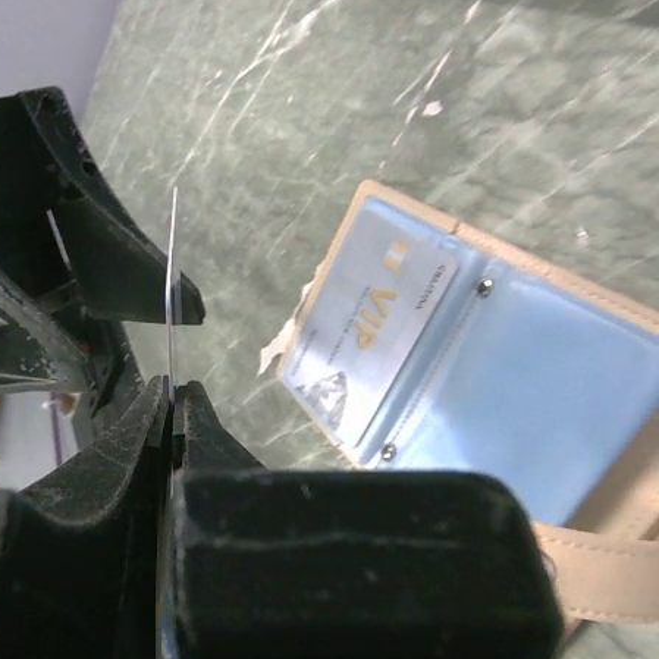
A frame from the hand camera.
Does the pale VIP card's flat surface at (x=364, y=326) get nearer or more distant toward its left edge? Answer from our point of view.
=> more distant
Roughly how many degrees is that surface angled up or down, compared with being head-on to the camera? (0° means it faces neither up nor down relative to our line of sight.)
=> 10° up
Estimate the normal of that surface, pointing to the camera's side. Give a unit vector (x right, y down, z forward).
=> x=-0.71, y=-0.12, z=-0.70
